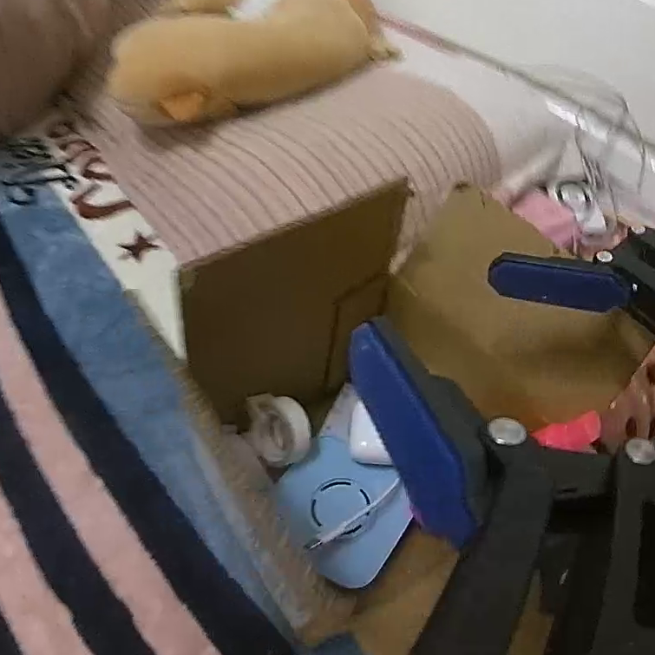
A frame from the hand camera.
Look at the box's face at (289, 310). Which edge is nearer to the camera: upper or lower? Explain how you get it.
Normal (right, down, forward): [0.56, 0.67, -0.49]
Result: upper
